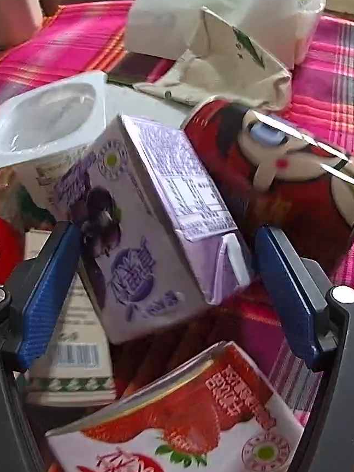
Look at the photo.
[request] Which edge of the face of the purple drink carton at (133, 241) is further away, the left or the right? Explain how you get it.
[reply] Normal (right, down, forward): [-0.52, 0.13, -0.84]
Result: The left edge.
